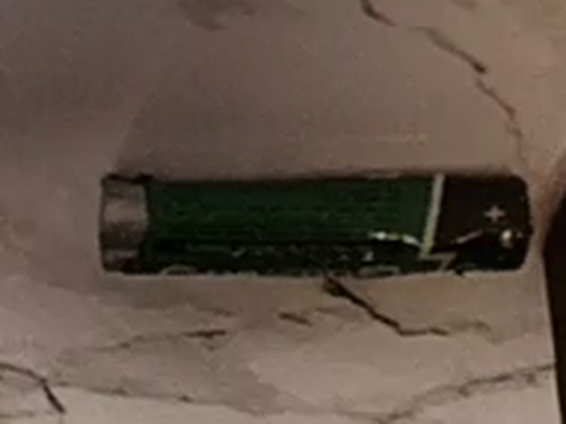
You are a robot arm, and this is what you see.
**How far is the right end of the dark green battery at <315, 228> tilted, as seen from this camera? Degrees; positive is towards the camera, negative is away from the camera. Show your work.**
Ends: right <529, 213>; left <101, 229>
Axis, left to right (right, down, forward): [1.00, -0.02, 0.01]
Result: -2

